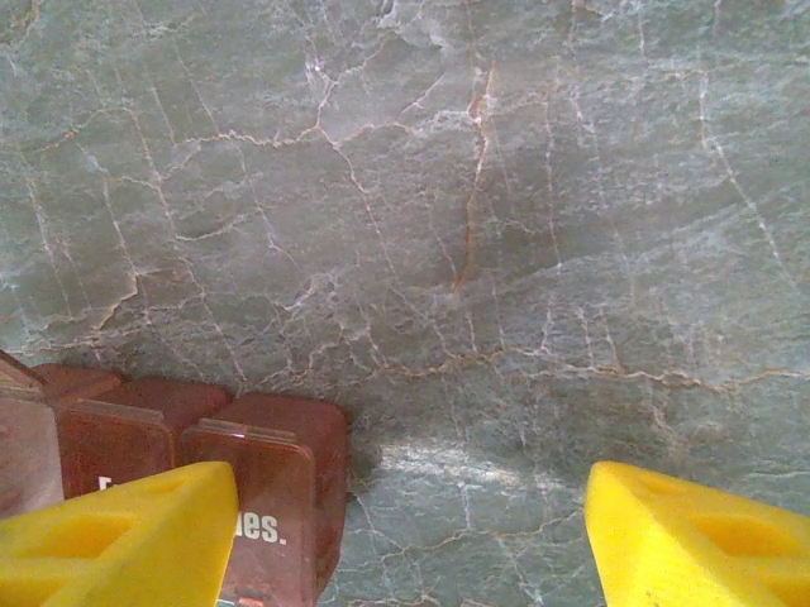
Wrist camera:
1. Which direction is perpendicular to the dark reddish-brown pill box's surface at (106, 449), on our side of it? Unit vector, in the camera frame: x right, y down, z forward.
(-0.23, 0.16, -0.96)
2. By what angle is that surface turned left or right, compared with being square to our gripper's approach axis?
14° left
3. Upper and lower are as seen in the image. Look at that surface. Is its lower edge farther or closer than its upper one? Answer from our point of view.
farther
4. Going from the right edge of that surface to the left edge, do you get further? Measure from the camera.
yes
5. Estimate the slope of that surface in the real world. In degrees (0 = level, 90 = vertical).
3°
